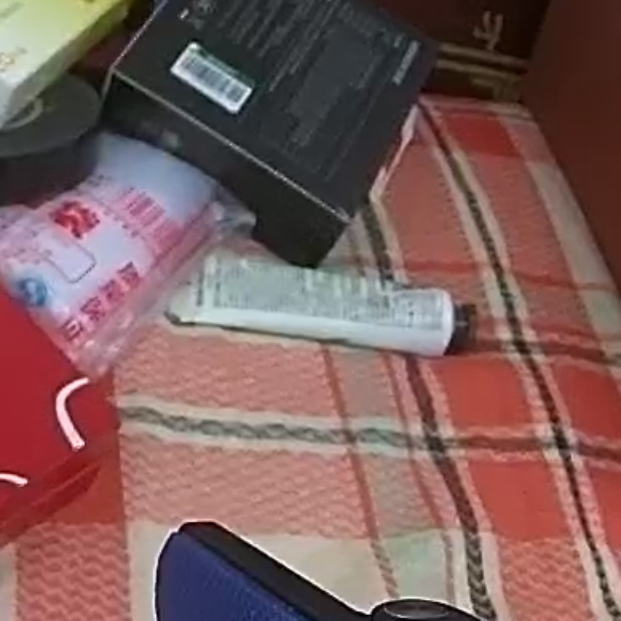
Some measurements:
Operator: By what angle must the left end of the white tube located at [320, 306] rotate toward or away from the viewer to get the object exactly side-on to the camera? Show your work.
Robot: Ends: left [168, 281]; right [471, 331]
Axis, right to left (right, down, forward): [-0.98, -0.16, -0.11]
Result: turn it 7 degrees away from the viewer
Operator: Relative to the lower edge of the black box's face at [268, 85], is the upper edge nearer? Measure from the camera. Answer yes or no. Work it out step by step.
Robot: Normal (right, down, forward): [0.32, -0.41, -0.85]
Result: no
